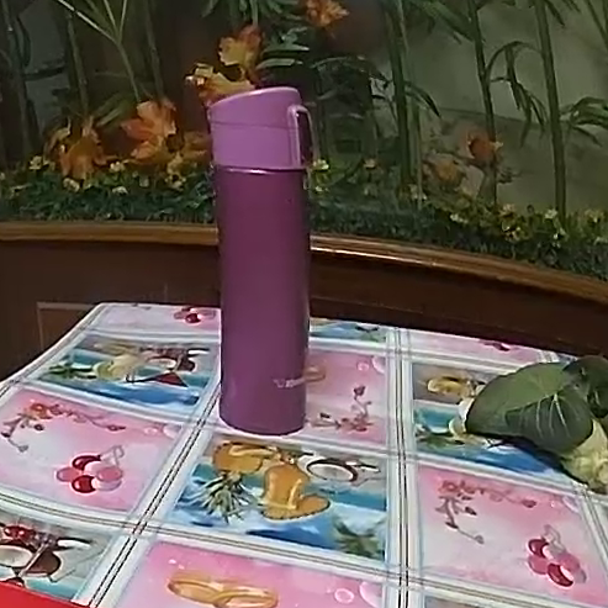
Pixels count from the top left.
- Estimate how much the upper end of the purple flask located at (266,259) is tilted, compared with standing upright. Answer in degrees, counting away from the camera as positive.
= 0
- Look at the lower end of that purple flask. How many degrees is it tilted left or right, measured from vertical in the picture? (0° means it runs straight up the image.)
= 0°
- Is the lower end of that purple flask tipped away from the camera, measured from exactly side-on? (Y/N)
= Y
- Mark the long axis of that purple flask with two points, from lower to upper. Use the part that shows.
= (258,434) and (257,86)
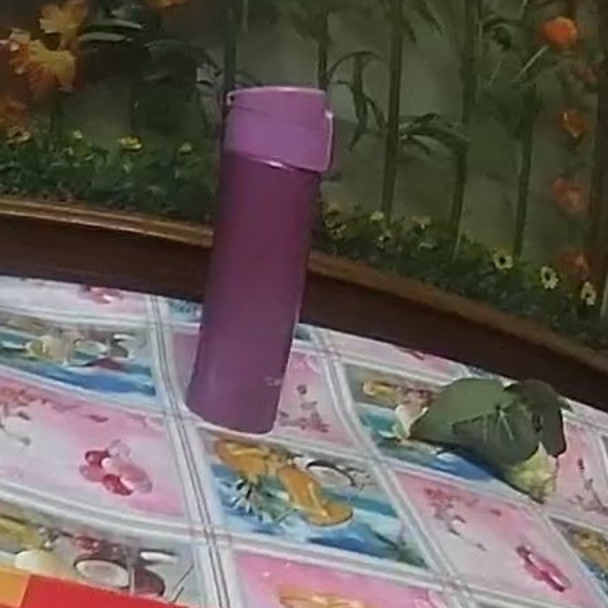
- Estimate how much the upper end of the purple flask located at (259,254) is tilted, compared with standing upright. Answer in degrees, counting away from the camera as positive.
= -1
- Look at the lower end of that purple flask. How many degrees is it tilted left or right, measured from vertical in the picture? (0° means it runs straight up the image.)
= left by 9°
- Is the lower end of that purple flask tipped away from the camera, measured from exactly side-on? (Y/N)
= Y
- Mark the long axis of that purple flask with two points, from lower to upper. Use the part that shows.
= (224,429) and (279,79)
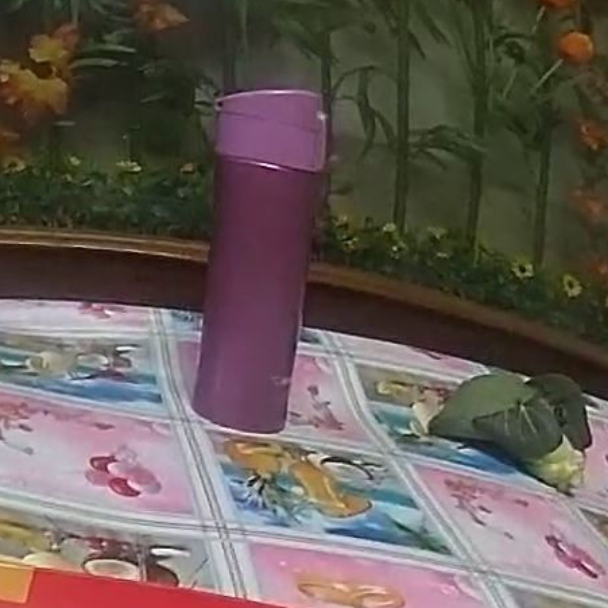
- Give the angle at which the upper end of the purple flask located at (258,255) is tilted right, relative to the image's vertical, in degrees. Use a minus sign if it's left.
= 5
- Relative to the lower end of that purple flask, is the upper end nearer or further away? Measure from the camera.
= nearer
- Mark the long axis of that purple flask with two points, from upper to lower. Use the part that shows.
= (269,81) and (236,431)
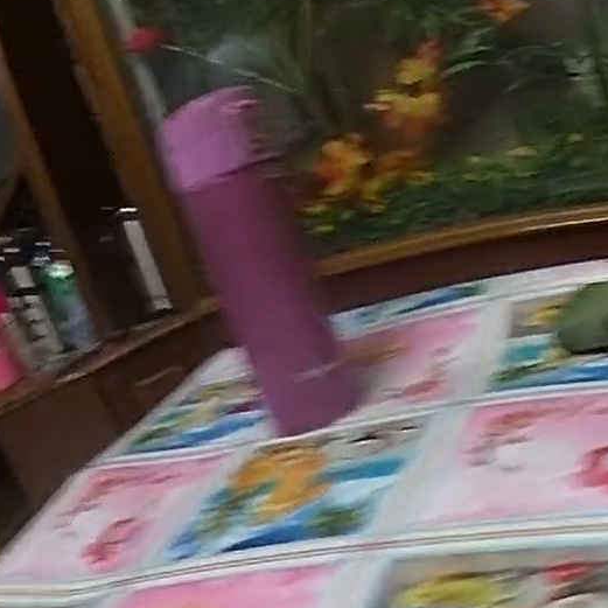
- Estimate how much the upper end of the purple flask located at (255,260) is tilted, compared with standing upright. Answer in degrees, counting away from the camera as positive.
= -2
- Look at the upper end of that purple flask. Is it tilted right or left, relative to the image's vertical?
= left
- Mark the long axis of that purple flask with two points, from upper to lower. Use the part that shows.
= (195,98) and (319,427)
